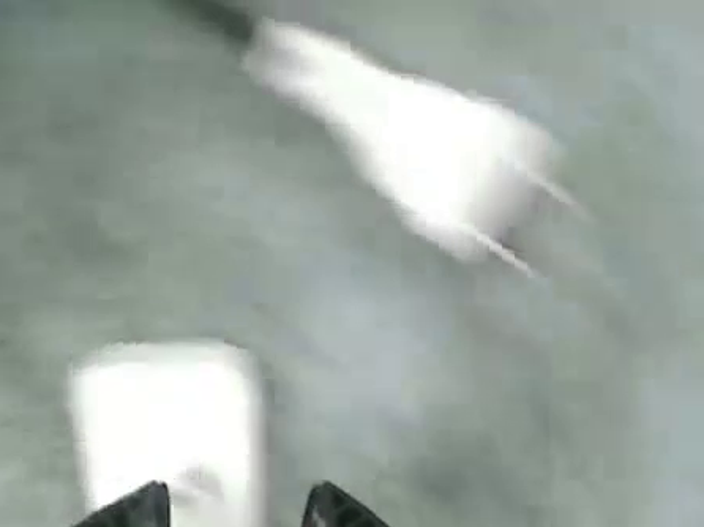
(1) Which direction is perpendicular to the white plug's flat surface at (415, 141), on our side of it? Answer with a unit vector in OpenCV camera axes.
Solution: (0.20, 0.25, -0.95)
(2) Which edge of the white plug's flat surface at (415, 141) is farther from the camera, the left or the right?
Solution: Right
